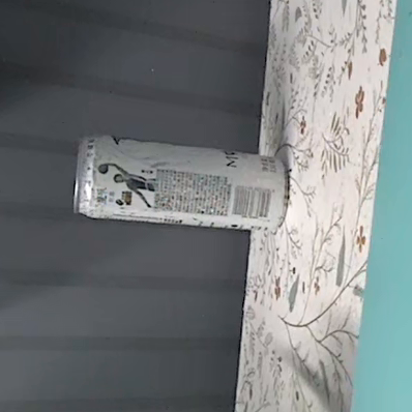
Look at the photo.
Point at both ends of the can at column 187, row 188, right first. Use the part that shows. column 286, row 200 and column 76, row 173
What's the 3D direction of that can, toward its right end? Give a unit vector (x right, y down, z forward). [0.98, 0.11, 0.15]
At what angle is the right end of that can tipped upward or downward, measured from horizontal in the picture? down by 7°
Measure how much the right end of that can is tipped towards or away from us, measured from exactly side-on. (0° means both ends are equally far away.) away by 7°
